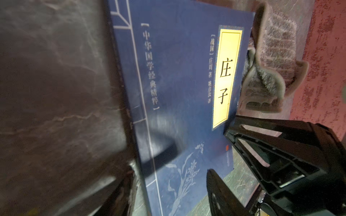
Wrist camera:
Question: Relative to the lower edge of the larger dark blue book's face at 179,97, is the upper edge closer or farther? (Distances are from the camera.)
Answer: Closer

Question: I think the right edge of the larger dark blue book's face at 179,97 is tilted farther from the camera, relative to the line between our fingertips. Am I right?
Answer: Yes

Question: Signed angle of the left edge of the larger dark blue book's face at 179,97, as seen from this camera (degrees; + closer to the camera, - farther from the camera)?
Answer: 39

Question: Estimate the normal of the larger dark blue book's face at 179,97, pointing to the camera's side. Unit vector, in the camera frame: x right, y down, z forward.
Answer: (0.58, 0.23, -0.78)

